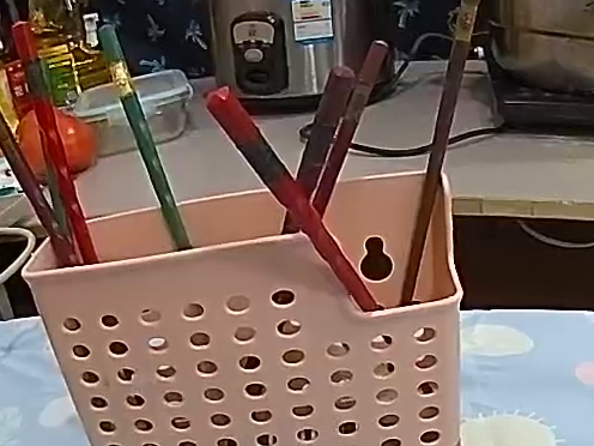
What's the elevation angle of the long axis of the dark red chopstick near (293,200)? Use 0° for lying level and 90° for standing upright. 56°
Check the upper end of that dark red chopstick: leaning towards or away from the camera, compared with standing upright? Towards
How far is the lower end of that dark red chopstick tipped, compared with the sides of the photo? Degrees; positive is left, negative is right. -36
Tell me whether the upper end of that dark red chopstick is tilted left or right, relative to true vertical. Left
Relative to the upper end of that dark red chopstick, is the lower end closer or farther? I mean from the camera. Farther
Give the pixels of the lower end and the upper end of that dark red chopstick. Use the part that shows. (374,312) and (212,91)
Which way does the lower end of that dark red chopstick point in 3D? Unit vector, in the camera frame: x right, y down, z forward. (0.41, 0.56, 0.72)
